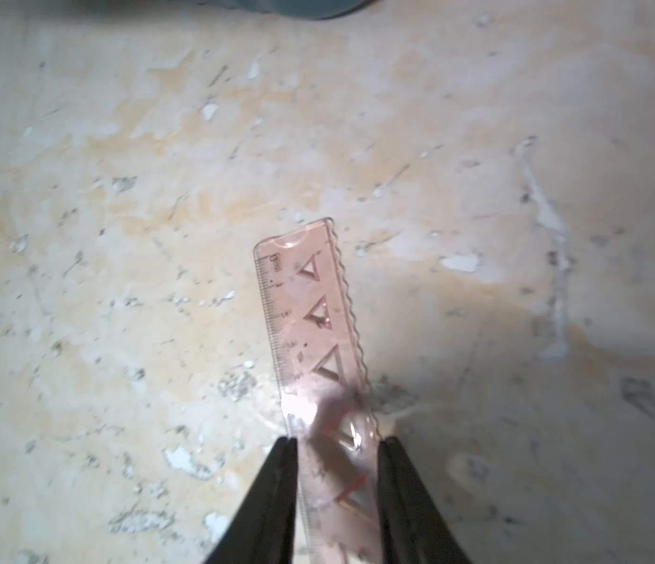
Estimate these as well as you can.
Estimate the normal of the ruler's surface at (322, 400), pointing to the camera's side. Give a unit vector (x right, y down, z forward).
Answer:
x=-0.33, y=-0.02, z=-0.94
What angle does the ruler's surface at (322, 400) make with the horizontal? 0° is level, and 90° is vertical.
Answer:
1°
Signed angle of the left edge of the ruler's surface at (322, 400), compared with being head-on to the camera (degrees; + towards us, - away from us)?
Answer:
-21
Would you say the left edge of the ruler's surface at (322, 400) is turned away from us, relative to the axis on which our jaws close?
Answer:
Yes
